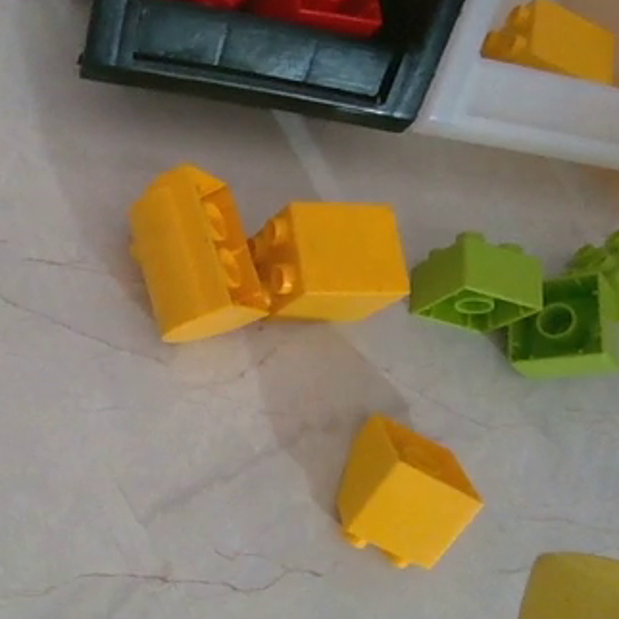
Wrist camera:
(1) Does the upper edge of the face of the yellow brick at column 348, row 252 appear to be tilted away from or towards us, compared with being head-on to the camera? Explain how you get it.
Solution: Normal (right, down, forward): x=0.46, y=-0.29, z=-0.84
Result: away
